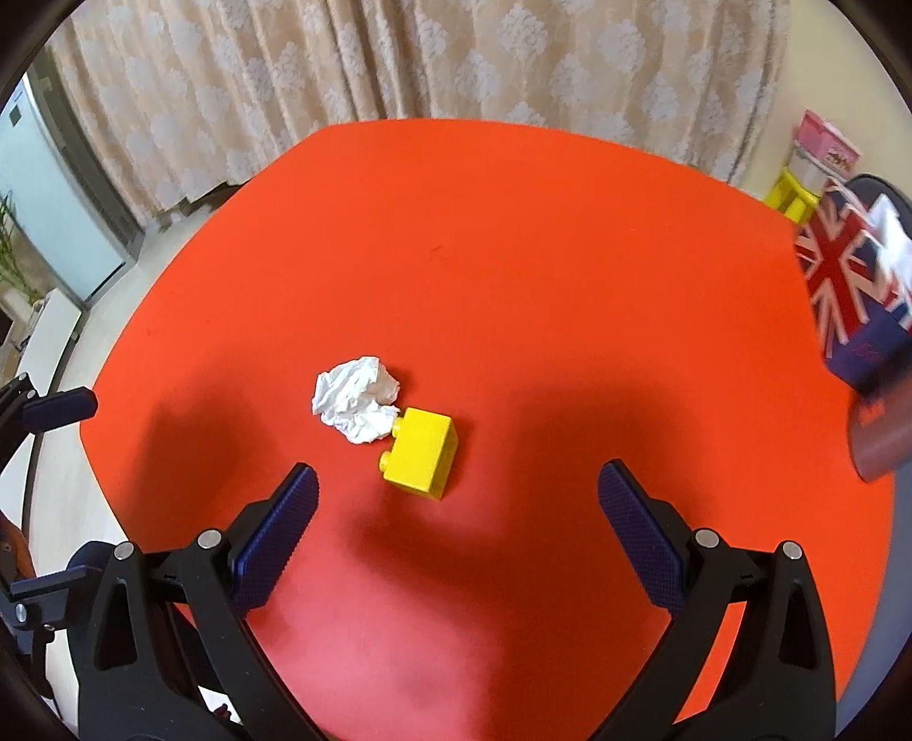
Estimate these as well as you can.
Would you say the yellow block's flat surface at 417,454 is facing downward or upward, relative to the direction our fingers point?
upward
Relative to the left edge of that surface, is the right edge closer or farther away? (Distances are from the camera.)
closer
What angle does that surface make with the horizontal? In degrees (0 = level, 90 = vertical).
2°
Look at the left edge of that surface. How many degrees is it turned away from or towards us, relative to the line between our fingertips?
away from us by 7°
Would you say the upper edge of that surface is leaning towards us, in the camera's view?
no
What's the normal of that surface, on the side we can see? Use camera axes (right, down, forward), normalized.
[-0.13, -0.45, -0.88]
